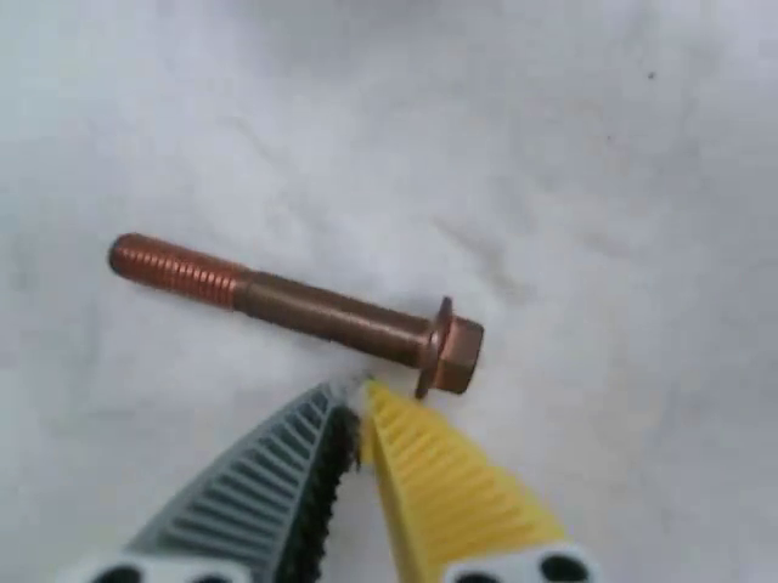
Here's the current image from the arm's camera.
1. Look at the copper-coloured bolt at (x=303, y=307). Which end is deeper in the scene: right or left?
left
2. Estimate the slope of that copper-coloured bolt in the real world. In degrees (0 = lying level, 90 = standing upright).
4 degrees
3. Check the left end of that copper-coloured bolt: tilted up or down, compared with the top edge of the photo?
up
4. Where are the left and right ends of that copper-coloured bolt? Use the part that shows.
(x=110, y=247) and (x=478, y=361)
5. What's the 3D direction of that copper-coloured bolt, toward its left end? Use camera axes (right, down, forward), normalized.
x=-0.95, y=-0.29, z=0.08
